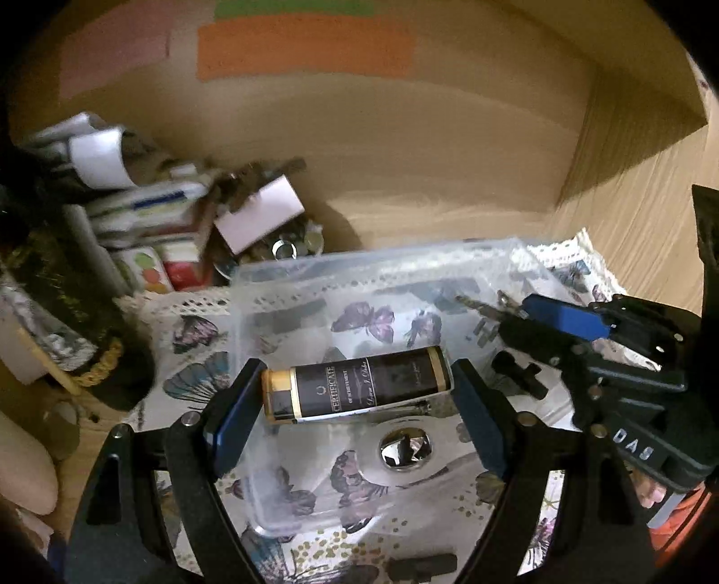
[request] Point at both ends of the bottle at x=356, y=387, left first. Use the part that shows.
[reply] x=263, y=400 and x=449, y=366
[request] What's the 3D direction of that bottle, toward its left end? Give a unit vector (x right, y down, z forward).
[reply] (-0.98, 0.14, -0.17)
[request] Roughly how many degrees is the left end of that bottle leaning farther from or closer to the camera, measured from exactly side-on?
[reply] Closer by 6 degrees
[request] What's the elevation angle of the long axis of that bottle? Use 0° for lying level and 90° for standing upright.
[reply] 4 degrees
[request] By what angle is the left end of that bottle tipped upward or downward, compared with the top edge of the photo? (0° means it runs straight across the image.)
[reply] Down by 11 degrees
